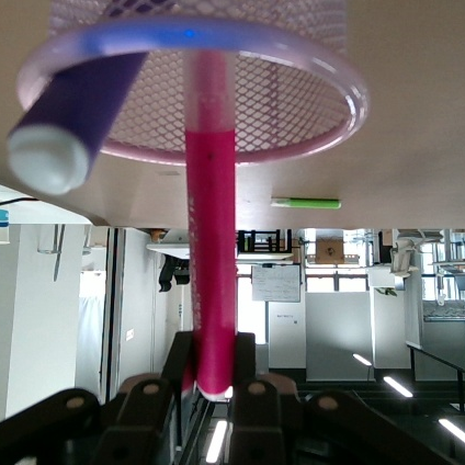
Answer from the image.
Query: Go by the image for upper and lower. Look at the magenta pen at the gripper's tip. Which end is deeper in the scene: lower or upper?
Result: Lower.
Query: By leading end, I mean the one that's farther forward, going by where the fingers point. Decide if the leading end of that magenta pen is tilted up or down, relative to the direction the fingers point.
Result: Down.
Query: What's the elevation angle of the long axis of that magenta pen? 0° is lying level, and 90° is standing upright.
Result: 59 degrees.
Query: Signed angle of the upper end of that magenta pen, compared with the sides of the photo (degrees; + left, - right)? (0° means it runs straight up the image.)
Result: 2
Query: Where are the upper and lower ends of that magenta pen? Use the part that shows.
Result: 206,50 and 217,398
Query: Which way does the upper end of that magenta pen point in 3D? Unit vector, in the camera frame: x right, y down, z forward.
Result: x=-0.01, y=-0.90, z=-0.44
